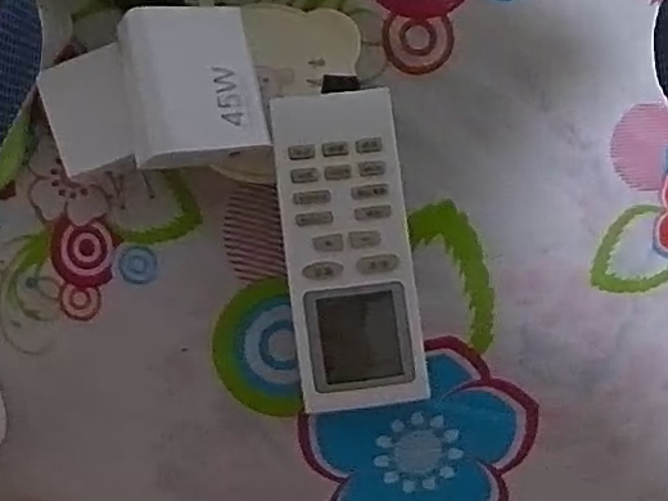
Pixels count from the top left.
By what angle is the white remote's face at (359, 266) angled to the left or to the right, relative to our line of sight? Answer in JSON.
{"direction": "right", "degrees": 3}
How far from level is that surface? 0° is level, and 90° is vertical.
7°
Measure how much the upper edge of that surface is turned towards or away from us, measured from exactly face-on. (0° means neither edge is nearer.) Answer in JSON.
{"direction": "towards", "degrees": 6}
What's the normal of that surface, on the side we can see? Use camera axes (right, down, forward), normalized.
[0.02, 0.09, -1.00]
